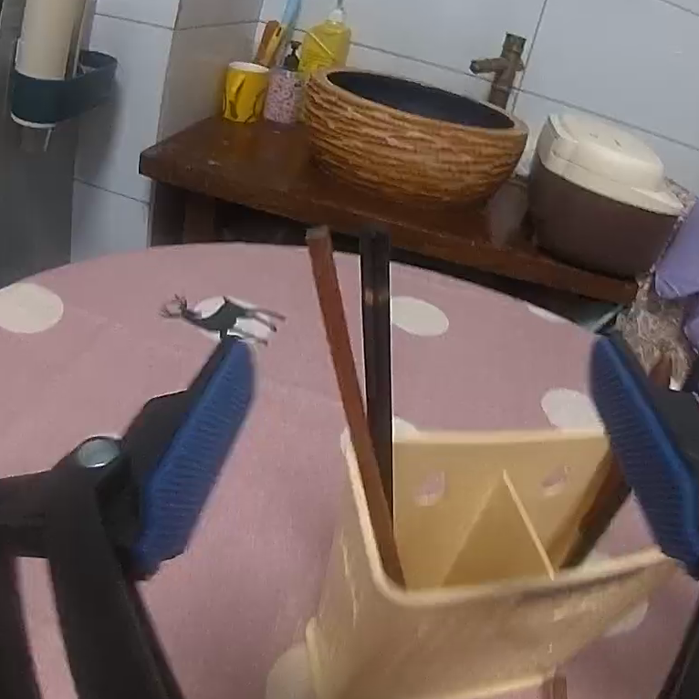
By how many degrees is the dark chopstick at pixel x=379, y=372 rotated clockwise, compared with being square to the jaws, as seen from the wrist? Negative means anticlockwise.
-1
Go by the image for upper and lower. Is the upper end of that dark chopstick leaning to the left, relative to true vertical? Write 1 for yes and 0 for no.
1
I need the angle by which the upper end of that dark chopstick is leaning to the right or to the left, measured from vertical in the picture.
3 degrees to the left
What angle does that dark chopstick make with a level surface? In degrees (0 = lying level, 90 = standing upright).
73 degrees
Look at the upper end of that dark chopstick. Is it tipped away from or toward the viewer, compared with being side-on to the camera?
Toward the viewer
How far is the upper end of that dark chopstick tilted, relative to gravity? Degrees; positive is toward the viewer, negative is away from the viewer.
-3
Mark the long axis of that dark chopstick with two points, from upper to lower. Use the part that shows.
x=372, y=228 and x=387, y=515
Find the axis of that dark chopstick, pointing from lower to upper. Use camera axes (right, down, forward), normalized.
x=-0.06, y=-0.86, z=-0.50
